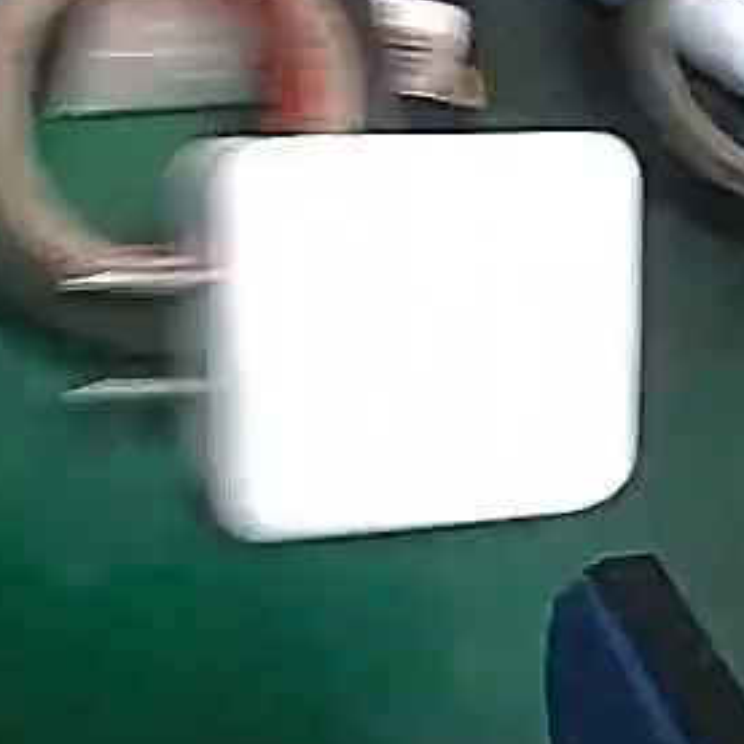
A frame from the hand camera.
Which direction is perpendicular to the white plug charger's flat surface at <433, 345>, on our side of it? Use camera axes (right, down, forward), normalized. (0.33, 0.15, -0.93)
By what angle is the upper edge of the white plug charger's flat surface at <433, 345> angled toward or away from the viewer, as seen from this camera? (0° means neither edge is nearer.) Toward the viewer by 8°.
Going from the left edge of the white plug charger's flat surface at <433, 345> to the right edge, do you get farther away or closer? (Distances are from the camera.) Farther away.
